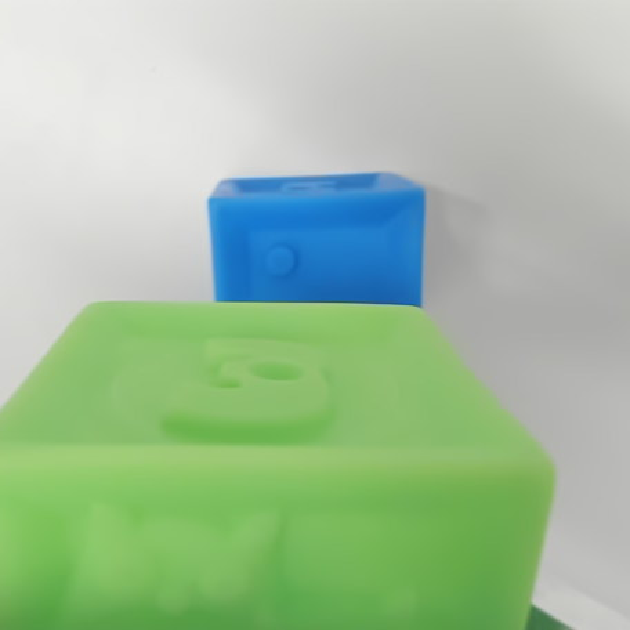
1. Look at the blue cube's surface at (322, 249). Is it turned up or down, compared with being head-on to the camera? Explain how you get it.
Normal (right, down, forward): [0.04, 0.24, -0.97]
Result: down
